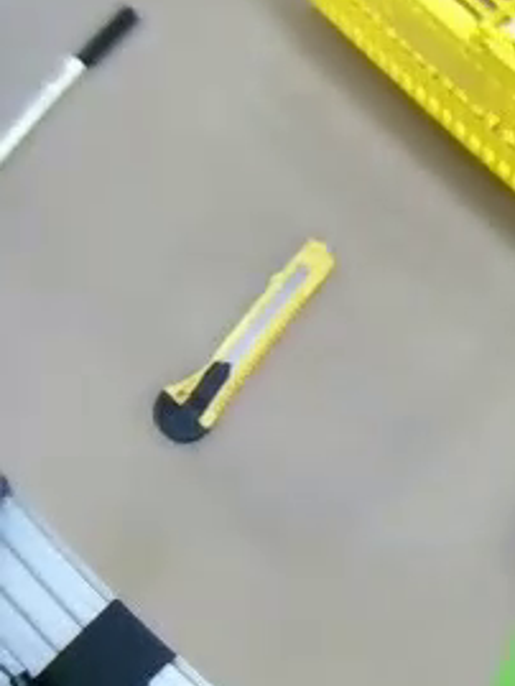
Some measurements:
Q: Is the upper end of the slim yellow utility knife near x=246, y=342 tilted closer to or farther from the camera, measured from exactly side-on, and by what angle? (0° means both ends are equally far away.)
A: 7 degrees farther
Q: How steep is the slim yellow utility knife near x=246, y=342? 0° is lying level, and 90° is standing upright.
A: 2 degrees
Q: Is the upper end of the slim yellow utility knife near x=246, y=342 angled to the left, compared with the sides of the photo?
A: no
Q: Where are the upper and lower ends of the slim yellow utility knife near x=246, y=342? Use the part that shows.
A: x=326, y=247 and x=171, y=441
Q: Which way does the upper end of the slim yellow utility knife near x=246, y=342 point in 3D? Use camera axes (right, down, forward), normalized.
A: x=0.65, y=-0.75, z=0.13
